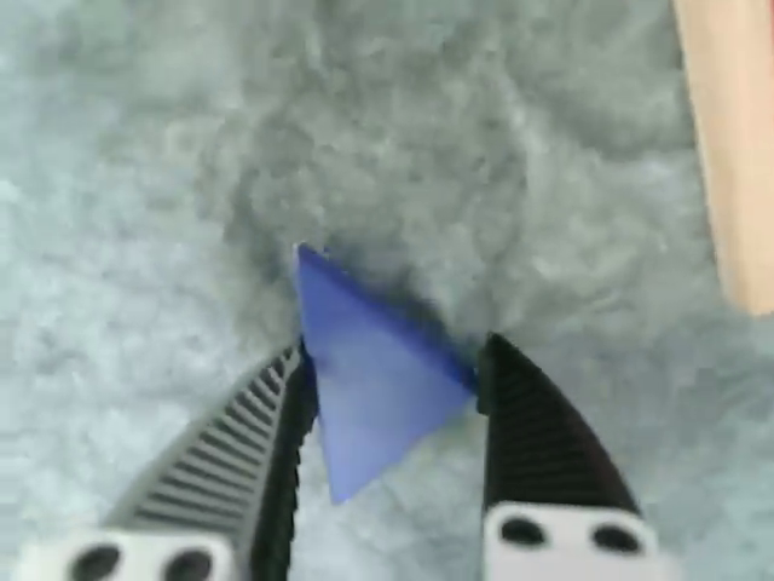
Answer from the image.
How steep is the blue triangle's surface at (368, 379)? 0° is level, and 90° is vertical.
5 degrees
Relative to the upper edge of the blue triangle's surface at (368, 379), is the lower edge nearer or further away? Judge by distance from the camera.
Further away
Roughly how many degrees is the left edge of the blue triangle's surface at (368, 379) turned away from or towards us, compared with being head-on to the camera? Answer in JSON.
{"direction": "away", "degrees": 3}
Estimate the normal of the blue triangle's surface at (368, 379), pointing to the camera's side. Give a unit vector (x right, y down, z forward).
x=-0.01, y=0.43, z=-0.90
